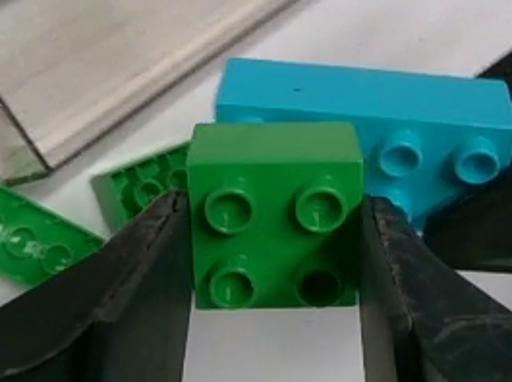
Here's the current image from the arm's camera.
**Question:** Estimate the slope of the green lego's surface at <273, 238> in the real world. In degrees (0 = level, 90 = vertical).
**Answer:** 42°

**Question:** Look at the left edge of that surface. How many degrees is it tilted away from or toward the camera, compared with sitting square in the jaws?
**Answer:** Toward the camera by 2°

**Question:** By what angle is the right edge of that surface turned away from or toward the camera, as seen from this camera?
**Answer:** 0°

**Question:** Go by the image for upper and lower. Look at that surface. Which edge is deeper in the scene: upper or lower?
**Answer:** The lower edge

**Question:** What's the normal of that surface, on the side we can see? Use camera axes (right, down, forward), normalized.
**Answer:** x=-0.03, y=0.38, z=-0.92

